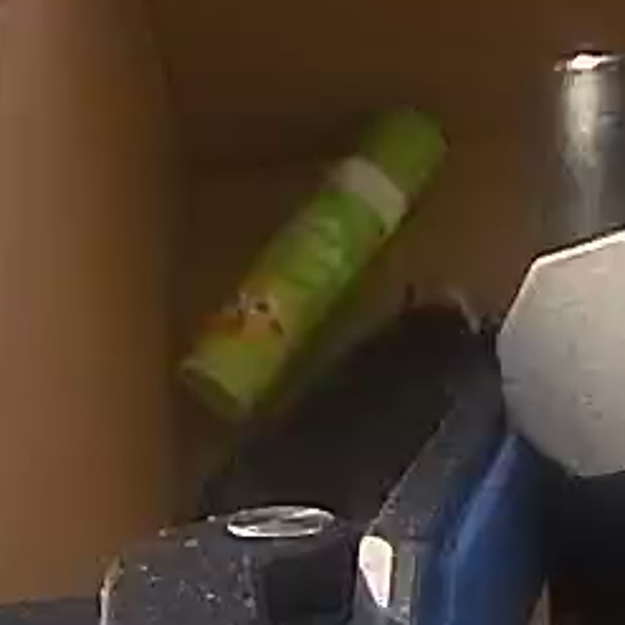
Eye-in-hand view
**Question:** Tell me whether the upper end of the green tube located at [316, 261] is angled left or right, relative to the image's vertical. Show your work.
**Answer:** Ends: upper [430, 119]; lower [204, 403]
Result: right

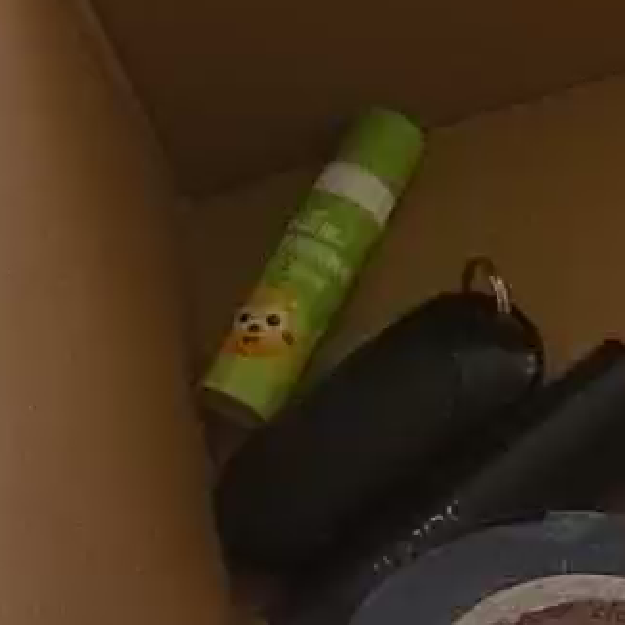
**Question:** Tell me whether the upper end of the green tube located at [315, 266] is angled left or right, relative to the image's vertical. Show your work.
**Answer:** Ends: upper [403, 116]; lower [229, 418]
Result: right

